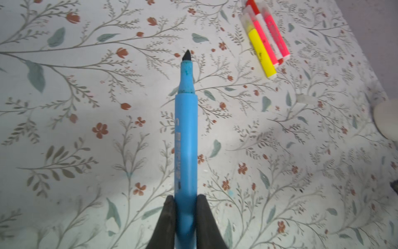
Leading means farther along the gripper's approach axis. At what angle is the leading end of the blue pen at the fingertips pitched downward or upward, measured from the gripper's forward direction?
60 degrees upward
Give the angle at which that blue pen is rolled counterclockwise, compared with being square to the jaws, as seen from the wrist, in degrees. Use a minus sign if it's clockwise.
0
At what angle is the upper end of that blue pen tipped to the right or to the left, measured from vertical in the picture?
0 degrees
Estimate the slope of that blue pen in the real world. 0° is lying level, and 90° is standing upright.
11 degrees
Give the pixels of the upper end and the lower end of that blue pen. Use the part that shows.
column 186, row 50 and column 185, row 248
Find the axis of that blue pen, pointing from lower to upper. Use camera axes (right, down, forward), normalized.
x=0.00, y=-1.00, z=0.05
